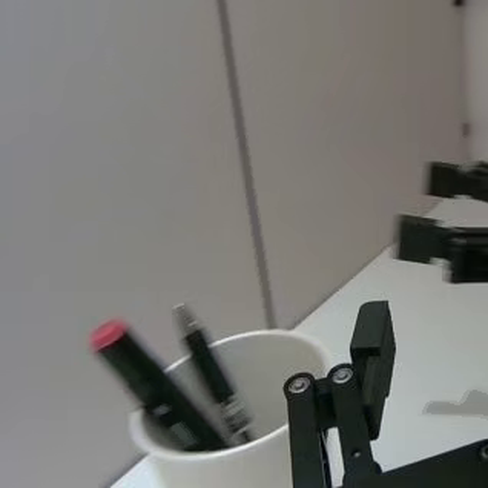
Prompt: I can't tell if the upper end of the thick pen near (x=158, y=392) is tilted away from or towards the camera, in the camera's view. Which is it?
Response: towards

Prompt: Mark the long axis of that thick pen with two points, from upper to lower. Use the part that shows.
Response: (x=101, y=325) and (x=215, y=458)

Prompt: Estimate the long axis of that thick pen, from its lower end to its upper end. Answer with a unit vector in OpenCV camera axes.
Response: [-0.49, -0.76, -0.43]

